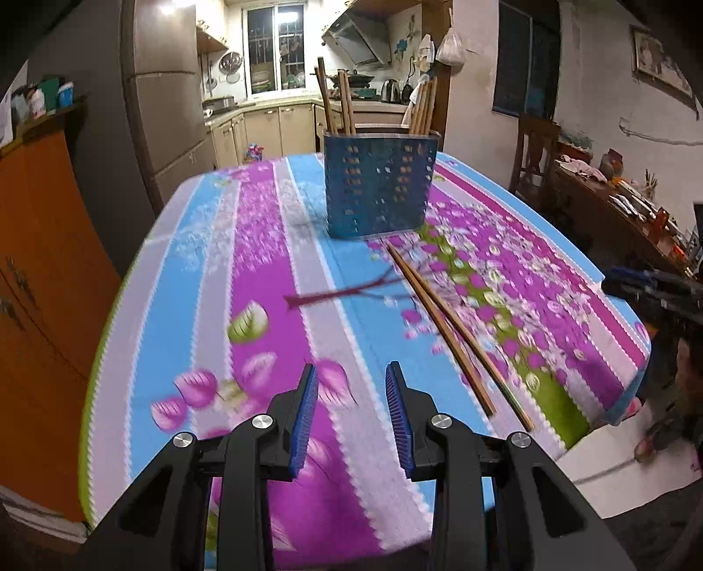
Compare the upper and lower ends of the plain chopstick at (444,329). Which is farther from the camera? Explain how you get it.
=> Ends: upper (389,245); lower (493,415)
Axis, lower to upper (right, down, forward): [-0.29, -0.66, 0.70]
Result: the upper end
